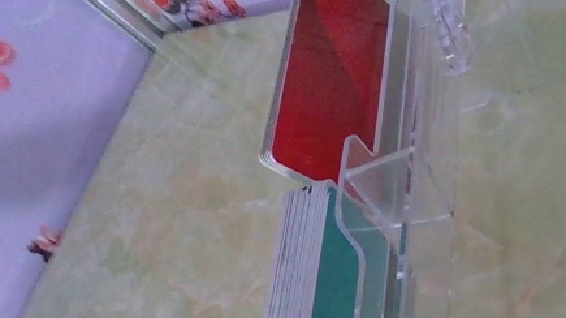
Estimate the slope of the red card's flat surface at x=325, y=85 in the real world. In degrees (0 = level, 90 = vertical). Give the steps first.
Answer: Normal (right, down, forward): (0.36, -0.45, -0.82)
Up: (-0.68, -0.51, -0.53)
Result: 65 degrees
